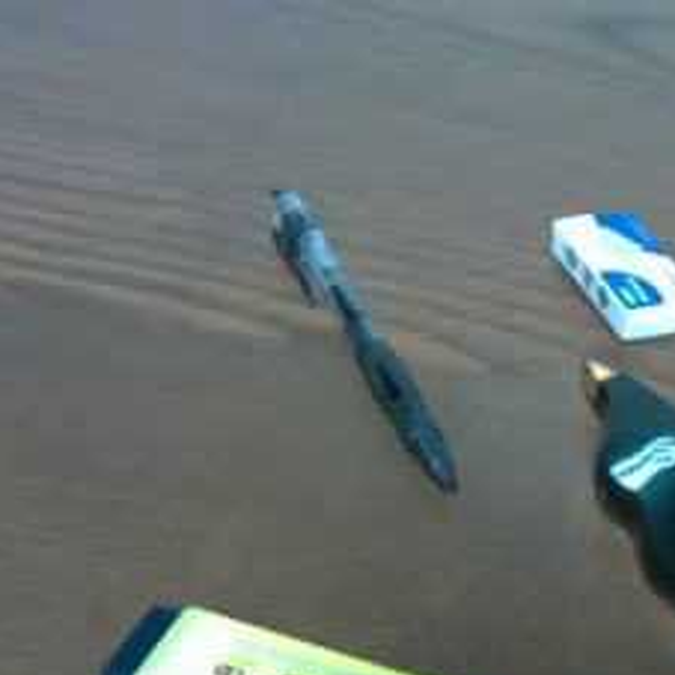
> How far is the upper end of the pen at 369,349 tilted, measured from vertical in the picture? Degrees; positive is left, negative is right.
31
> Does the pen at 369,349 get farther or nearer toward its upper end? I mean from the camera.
farther
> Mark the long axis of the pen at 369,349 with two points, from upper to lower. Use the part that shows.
274,192 and 455,490
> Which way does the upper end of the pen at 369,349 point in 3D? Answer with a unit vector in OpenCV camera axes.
(-0.31, -0.59, 0.74)
